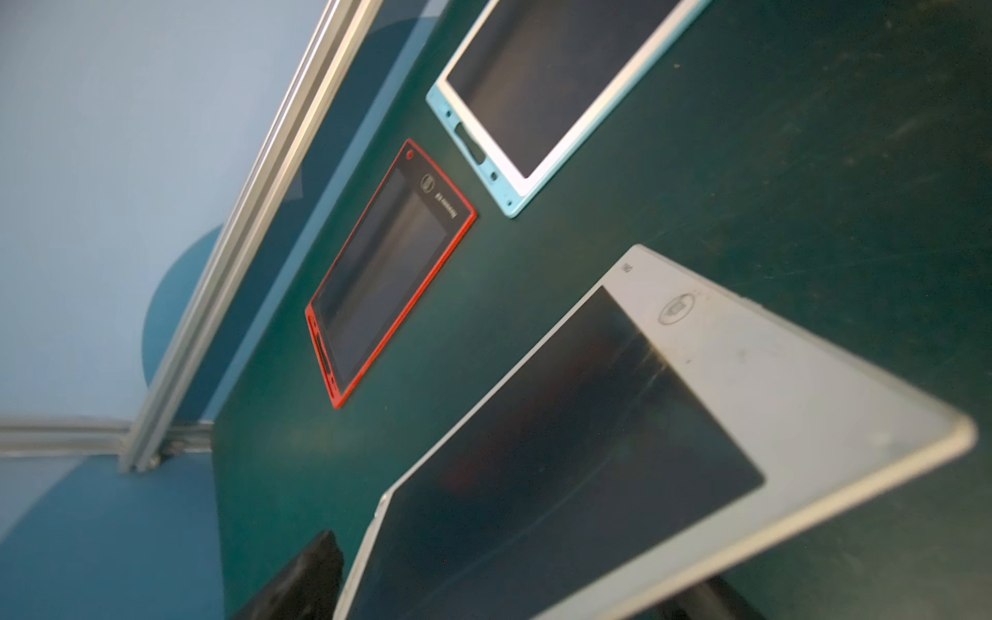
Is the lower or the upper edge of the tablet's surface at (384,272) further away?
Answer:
The upper edge
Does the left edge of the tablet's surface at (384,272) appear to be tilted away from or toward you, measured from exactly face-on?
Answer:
Away from me
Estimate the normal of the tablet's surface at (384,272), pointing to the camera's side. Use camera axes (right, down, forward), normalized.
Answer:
[-0.59, -0.24, -0.77]
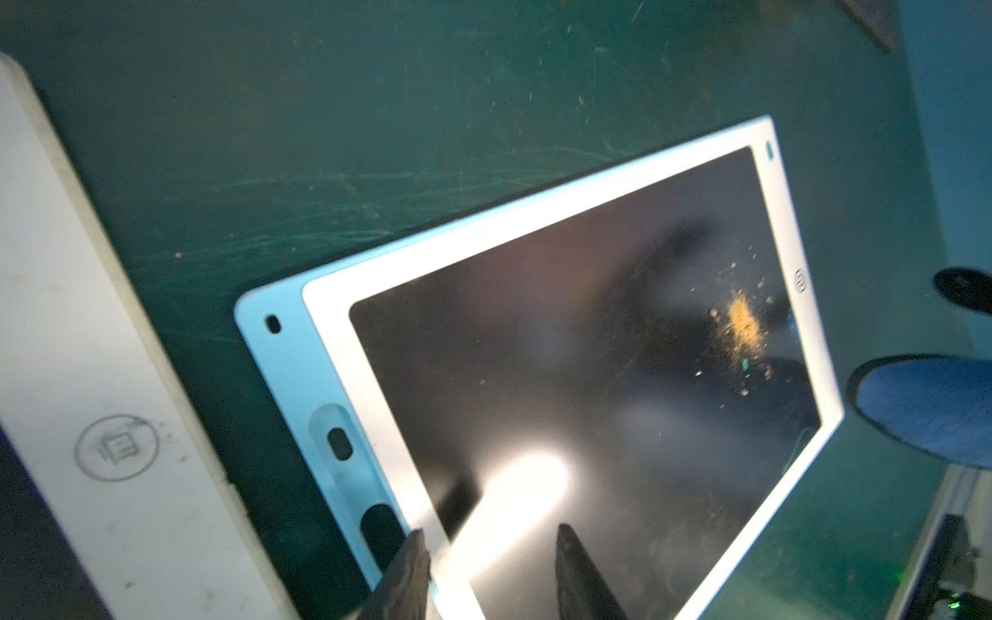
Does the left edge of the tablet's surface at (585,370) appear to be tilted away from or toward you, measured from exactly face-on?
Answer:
Toward me
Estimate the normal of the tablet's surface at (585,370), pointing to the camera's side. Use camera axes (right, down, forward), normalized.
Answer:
[0.46, -0.09, -0.88]
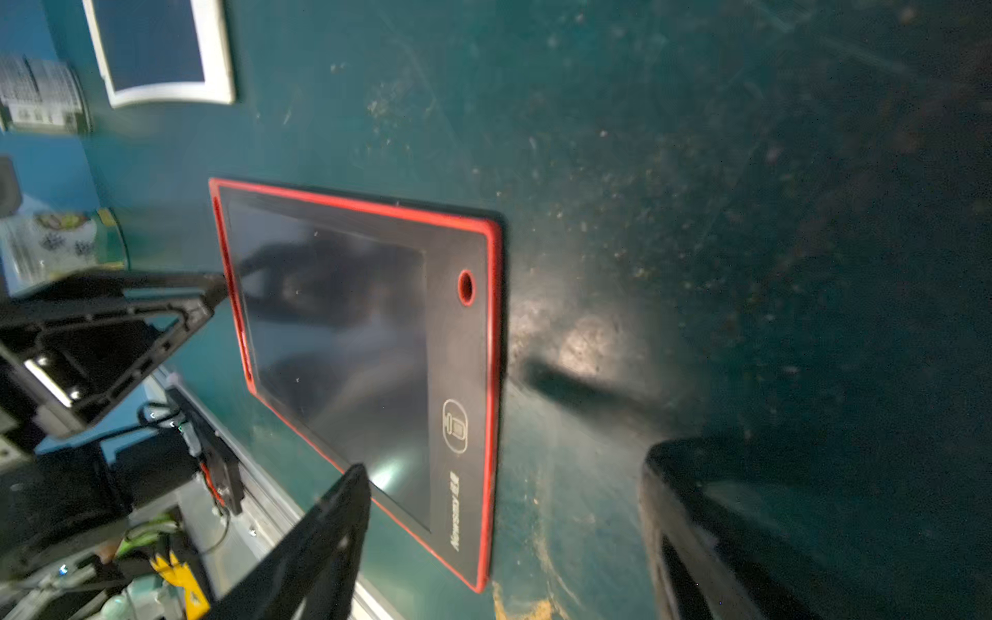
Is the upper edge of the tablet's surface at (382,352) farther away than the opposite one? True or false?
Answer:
False
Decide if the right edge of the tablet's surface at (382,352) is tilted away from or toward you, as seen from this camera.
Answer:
Toward me
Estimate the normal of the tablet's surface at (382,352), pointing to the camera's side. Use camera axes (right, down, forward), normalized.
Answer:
[-0.57, 0.26, -0.78]
